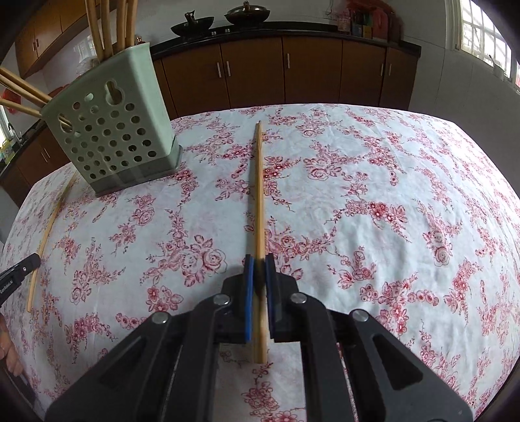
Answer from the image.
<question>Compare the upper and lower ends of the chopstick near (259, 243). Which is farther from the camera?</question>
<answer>Upper</answer>
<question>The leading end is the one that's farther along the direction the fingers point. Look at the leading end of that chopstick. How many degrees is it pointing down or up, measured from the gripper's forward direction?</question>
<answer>36 deg up</answer>
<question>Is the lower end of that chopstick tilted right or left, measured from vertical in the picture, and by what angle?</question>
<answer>0 deg</answer>
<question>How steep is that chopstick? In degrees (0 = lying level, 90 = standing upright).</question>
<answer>1 deg</answer>
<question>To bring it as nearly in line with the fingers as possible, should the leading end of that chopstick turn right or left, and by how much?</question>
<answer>0 deg</answer>
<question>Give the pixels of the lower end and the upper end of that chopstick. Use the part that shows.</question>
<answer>(260, 363) and (258, 121)</answer>
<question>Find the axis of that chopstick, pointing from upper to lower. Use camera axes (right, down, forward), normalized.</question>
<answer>x=0.01, y=0.77, z=-0.64</answer>
